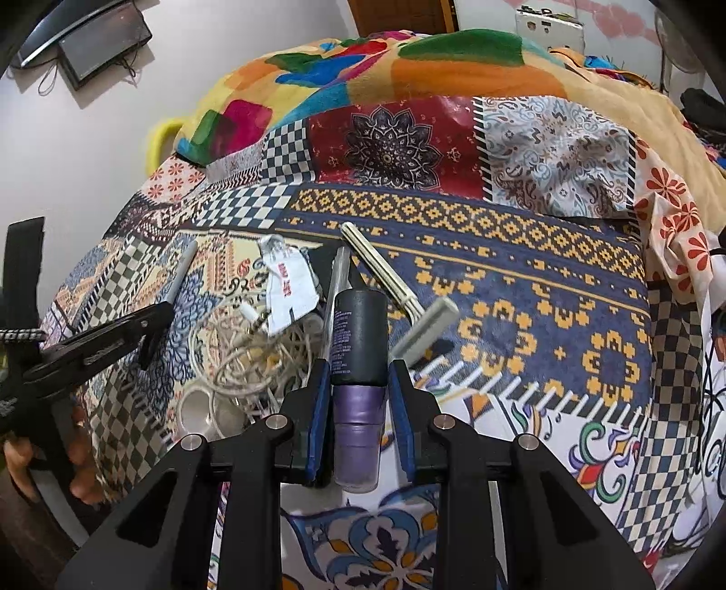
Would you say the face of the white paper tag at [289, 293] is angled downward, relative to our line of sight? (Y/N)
N
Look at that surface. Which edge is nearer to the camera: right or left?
the right edge
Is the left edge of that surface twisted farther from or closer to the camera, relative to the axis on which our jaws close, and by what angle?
farther from the camera by 21 degrees
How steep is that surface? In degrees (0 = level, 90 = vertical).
12 degrees
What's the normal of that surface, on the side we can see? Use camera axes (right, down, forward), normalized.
[-0.33, -0.65, -0.68]
